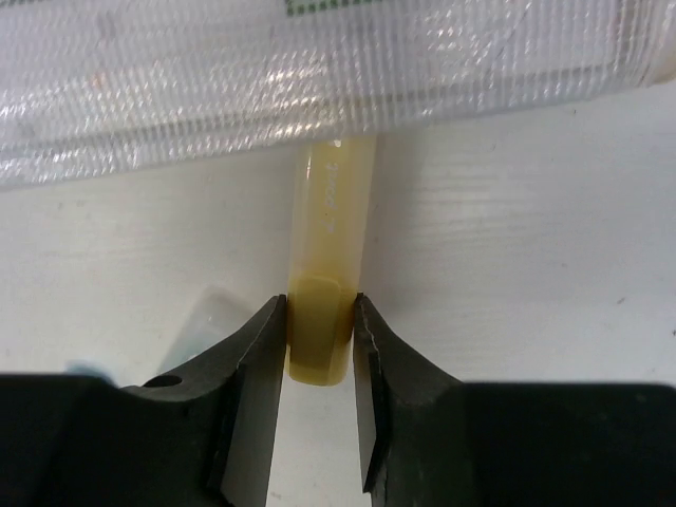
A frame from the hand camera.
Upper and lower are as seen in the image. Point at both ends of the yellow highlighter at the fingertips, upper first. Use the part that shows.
column 335, row 133 and column 316, row 384

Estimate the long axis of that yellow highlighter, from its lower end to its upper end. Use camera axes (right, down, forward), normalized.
(0.08, -0.97, -0.22)

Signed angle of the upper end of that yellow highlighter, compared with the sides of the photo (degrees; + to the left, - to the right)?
-5

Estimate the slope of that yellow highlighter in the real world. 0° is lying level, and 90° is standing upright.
13 degrees.

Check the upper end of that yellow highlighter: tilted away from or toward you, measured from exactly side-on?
Toward me.

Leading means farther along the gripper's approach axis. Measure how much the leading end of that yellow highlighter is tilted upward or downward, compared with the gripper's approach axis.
53 degrees upward.

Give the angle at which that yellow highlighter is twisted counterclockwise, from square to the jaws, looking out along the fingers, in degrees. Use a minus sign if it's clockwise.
-5

